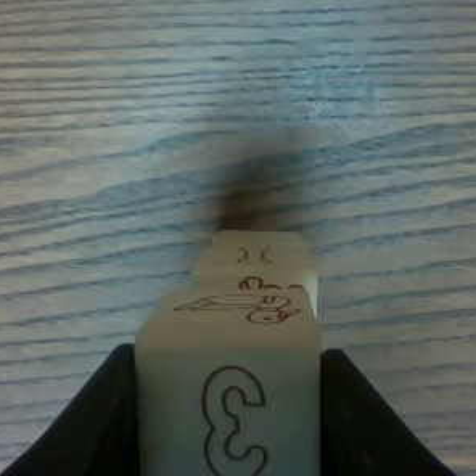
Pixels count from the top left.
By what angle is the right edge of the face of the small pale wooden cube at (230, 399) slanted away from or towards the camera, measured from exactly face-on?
Towards by 3°

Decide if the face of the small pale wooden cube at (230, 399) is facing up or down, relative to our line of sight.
Down

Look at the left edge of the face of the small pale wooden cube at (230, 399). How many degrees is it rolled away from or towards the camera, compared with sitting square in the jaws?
Away by 1°

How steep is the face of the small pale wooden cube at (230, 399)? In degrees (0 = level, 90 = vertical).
5°

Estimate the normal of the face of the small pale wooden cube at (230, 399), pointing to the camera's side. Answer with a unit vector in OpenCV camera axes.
x=-0.04, y=0.07, z=-1.00

